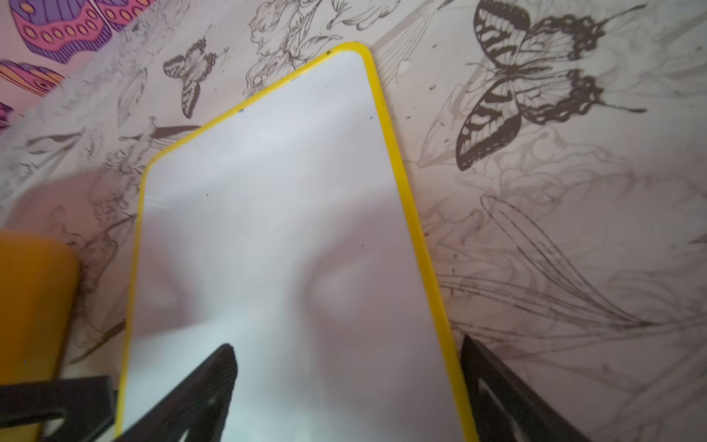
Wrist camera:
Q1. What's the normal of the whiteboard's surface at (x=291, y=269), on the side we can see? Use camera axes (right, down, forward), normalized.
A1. (-0.37, -0.24, -0.90)

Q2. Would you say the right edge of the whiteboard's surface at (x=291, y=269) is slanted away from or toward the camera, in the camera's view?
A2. toward the camera

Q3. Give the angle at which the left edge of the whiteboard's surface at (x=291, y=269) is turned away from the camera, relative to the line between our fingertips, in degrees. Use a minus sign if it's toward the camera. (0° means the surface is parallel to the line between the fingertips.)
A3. 23

